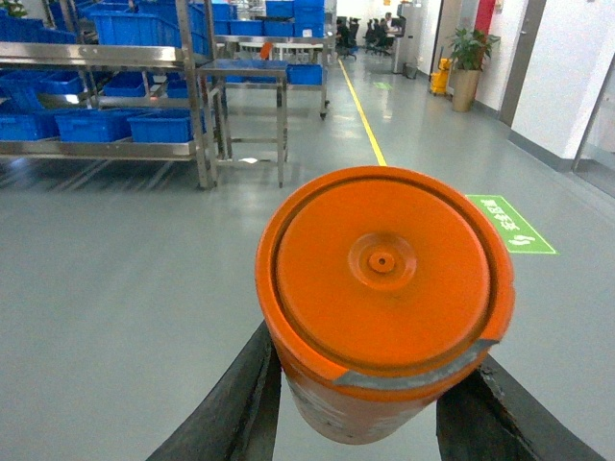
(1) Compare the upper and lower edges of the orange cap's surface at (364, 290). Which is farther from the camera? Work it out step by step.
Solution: Normal (right, down, forward): [-0.04, -0.34, -0.94]
Result: upper
